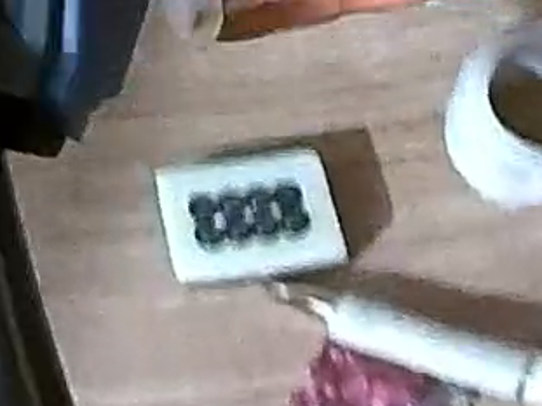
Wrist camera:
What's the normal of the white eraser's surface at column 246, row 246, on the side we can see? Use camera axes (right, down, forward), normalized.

x=-0.04, y=-0.22, z=-0.97

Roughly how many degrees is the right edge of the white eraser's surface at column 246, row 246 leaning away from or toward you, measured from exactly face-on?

Toward by 4°.

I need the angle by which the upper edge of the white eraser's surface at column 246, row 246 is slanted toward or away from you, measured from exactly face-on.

Away by 10°.

